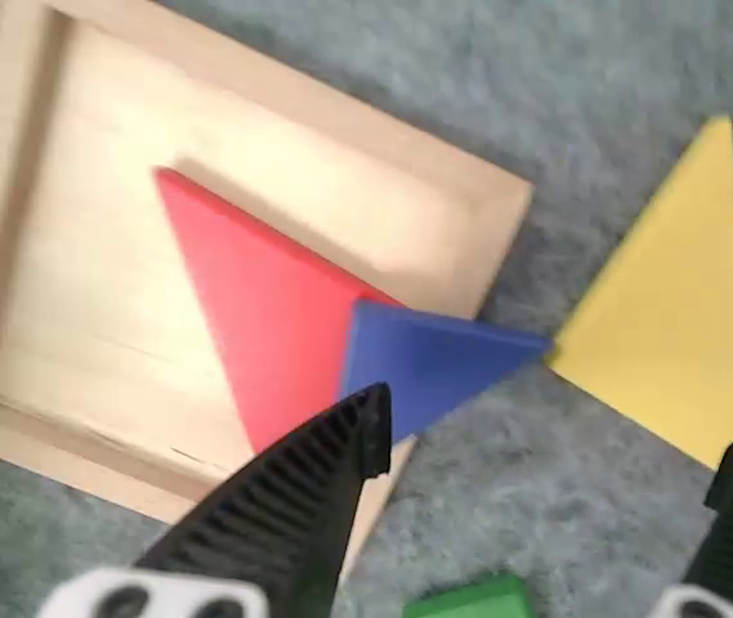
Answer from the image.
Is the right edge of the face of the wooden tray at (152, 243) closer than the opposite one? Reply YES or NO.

YES

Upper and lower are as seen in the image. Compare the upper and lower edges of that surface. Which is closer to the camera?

Upper

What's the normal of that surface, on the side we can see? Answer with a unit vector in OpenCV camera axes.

[-0.10, 0.25, -0.96]

